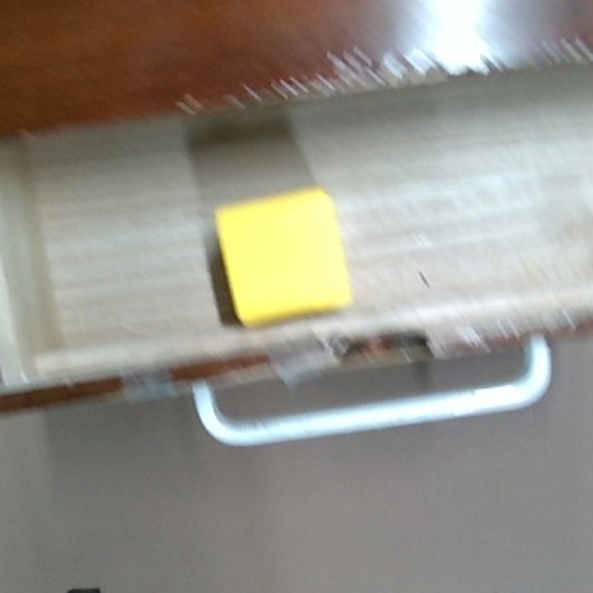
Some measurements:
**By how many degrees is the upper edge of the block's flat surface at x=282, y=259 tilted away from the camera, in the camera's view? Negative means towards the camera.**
4

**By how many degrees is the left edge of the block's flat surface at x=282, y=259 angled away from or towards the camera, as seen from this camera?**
1 degree away

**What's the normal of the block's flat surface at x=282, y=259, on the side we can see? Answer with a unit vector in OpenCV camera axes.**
(0.00, -0.01, -1.00)

